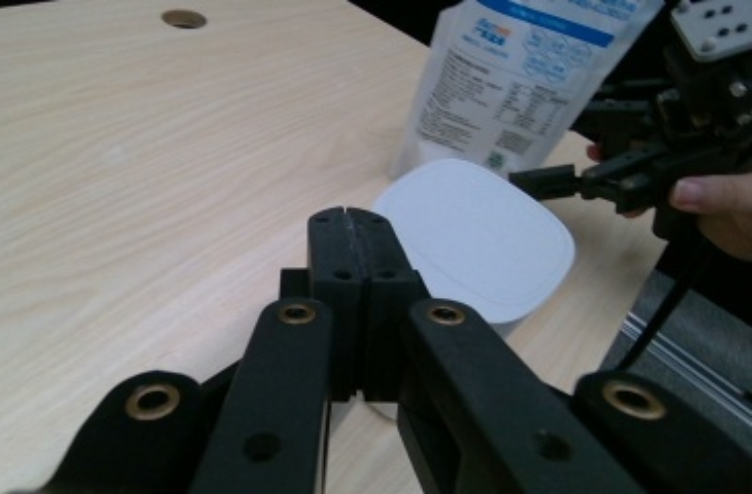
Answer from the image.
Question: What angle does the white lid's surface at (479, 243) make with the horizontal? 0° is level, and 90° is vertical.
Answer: 2°

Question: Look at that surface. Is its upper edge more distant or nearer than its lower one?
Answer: More distant

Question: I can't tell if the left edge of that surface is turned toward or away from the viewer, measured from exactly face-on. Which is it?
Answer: Toward the viewer

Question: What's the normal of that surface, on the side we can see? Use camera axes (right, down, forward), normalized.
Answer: (0.25, -0.64, -0.73)

